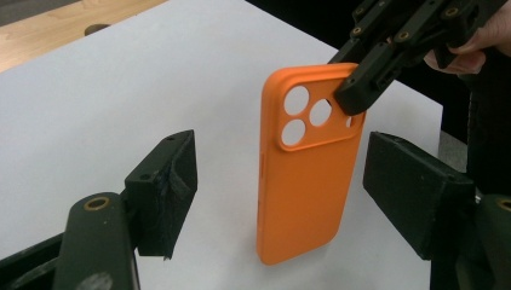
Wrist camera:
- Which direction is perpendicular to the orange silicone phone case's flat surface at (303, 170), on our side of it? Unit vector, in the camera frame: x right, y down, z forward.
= (0.41, 0.42, -0.81)
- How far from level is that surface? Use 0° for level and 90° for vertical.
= 61 deg.
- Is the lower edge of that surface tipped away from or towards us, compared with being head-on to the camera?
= Away from us.
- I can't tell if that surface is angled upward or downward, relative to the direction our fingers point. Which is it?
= Downward.
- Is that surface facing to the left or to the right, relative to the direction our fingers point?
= To the right.
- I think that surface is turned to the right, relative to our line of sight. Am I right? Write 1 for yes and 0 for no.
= 1
